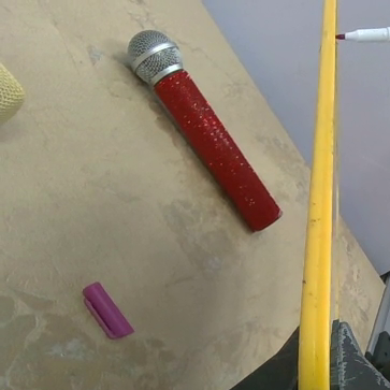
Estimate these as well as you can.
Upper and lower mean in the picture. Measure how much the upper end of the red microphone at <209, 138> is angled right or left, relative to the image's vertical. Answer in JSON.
{"direction": "left", "degrees": 36}
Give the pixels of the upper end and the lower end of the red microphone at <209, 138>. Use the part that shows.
<134, 35> and <271, 223>
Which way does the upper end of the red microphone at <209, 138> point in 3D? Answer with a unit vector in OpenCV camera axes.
(-0.59, -0.81, 0.02)
